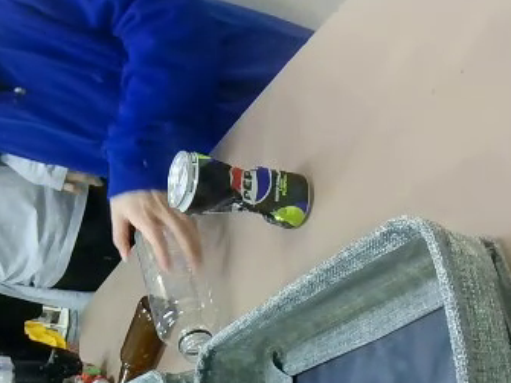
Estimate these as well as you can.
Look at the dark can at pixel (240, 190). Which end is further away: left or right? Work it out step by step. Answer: Ends: right (311, 204); left (168, 178)
Axis, left to right (right, down, forward): x=0.88, y=0.17, z=0.45
Result: the right end
